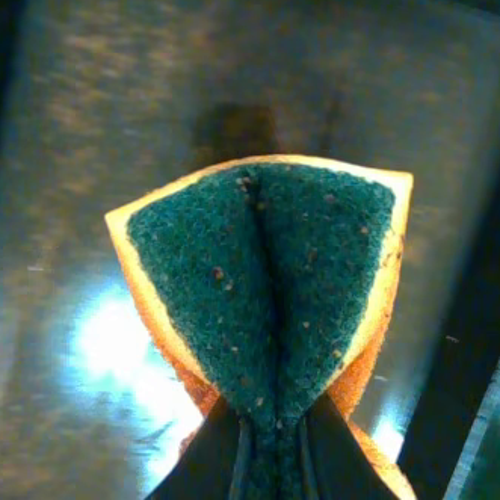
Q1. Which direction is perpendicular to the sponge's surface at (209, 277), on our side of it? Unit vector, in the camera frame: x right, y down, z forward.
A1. [-0.08, -0.40, -0.91]

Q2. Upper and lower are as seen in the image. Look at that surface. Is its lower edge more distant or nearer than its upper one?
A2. nearer

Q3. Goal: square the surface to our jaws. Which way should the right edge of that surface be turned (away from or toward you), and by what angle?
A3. turn it away from me by 3 deg

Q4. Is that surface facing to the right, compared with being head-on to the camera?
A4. no

